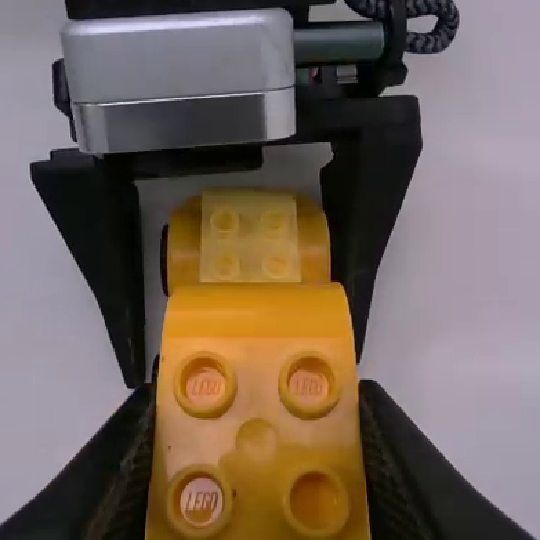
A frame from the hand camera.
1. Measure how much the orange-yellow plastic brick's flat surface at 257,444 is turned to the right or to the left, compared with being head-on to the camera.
1 deg to the left
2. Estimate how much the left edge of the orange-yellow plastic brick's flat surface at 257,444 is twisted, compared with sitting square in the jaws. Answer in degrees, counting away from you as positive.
0
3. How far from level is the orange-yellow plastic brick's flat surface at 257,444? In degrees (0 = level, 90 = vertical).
3 deg
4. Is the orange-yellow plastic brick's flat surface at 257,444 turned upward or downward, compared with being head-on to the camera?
upward
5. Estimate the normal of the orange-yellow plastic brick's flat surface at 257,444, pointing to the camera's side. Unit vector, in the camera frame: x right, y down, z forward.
x=0.00, y=-0.44, z=-0.90
